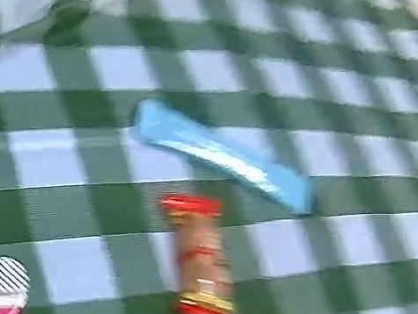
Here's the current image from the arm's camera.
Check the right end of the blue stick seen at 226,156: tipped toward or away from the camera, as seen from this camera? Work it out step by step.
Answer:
Ends: right 314,204; left 137,111
Axis, left to right (right, down, forward): x=0.86, y=0.42, z=0.28
Result: away from the camera
